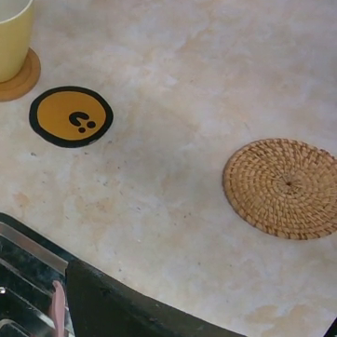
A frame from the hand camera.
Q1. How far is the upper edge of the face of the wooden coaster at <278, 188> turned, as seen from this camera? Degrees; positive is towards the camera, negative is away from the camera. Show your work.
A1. Normal (right, down, forward): x=0.27, y=-0.46, z=-0.84
Result: -27

